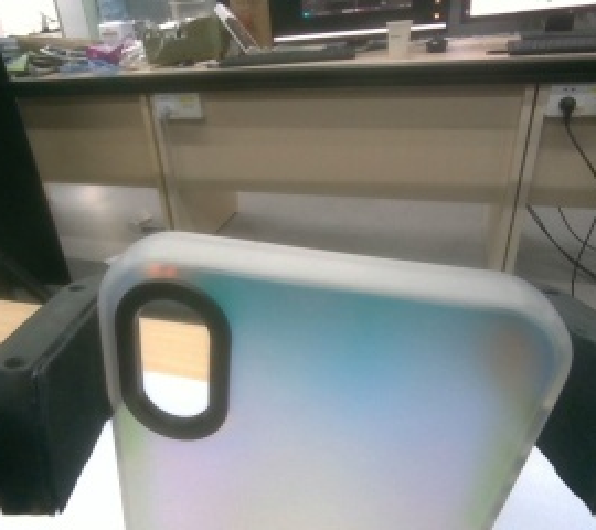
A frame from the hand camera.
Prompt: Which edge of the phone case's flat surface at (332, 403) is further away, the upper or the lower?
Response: lower

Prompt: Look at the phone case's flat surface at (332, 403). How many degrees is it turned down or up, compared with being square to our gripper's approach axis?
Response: 6° down

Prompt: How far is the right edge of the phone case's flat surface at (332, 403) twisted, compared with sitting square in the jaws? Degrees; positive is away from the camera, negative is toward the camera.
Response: -7

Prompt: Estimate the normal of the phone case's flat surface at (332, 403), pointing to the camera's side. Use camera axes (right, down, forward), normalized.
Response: (-0.04, 0.40, -0.91)

